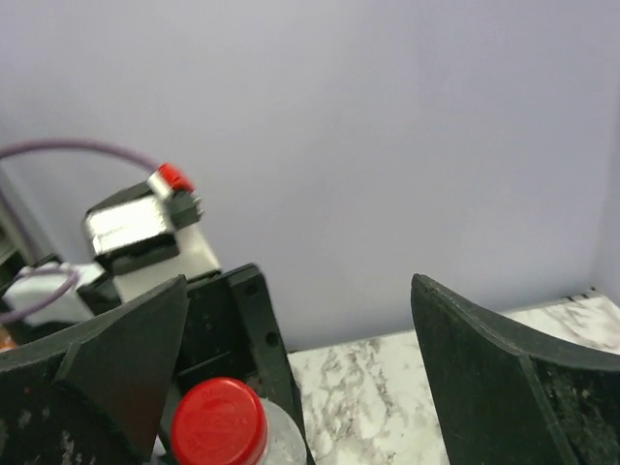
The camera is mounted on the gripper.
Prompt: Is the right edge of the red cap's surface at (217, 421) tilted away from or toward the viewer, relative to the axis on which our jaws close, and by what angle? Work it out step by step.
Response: Normal (right, down, forward): x=-0.06, y=-0.68, z=-0.73
Line between the fingertips: x=1.00, y=-0.02, z=-0.02
Result: toward by 2°

